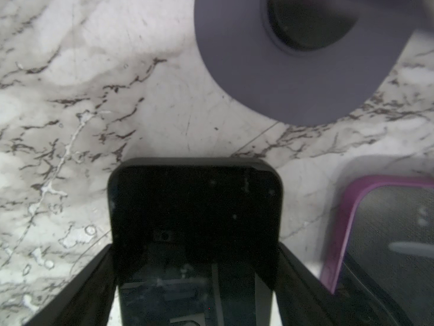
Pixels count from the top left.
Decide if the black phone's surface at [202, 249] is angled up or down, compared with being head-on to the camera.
Down
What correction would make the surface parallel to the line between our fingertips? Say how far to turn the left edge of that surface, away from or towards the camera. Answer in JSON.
{"turn": "towards", "degrees": 1}
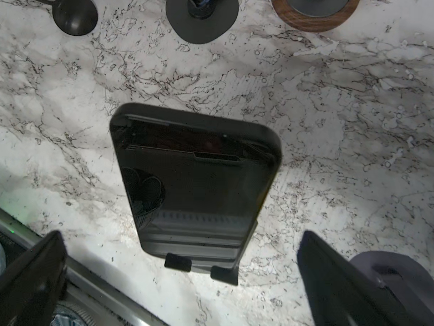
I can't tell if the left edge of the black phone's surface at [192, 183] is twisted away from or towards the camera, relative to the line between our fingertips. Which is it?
Away
